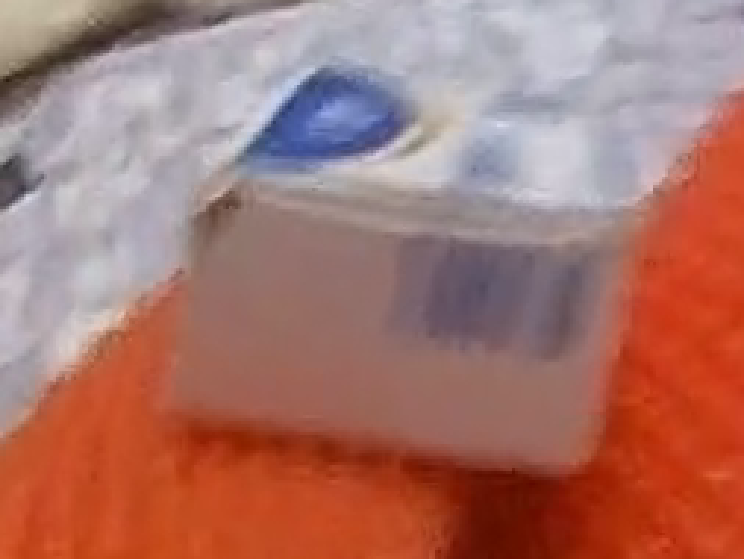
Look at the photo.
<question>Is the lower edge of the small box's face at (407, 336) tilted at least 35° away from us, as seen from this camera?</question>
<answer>Nope.</answer>
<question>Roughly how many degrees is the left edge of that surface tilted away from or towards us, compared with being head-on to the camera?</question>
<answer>Away by 3°.</answer>
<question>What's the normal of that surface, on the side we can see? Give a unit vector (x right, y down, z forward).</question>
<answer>(-0.07, 0.23, -0.97)</answer>
